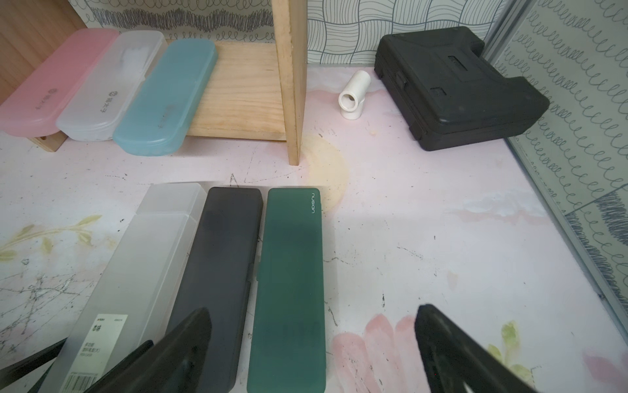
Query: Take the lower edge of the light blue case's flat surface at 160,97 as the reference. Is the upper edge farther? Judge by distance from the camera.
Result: Yes
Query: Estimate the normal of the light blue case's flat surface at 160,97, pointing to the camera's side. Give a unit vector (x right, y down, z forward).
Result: x=0.01, y=-0.51, z=-0.86
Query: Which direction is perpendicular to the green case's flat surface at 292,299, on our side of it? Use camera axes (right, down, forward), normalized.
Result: x=0.01, y=-0.53, z=-0.85
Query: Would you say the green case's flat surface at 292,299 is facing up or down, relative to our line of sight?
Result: Up
